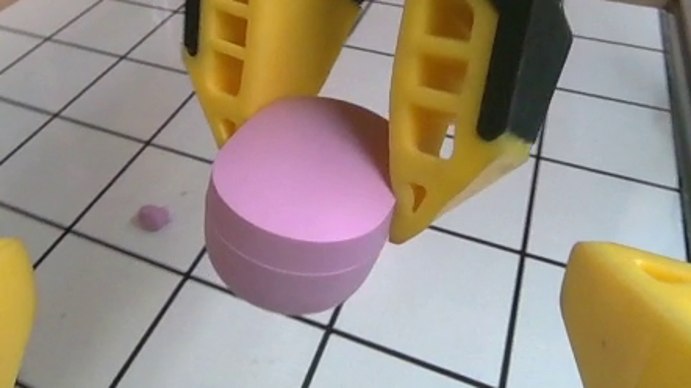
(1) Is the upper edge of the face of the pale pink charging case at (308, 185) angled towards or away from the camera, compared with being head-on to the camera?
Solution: away
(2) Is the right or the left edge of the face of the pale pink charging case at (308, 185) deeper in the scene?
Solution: right
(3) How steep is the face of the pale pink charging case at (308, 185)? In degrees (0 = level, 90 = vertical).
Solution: 10°
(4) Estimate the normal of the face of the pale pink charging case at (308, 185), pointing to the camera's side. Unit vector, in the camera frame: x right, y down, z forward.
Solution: (0.17, -0.74, -0.65)
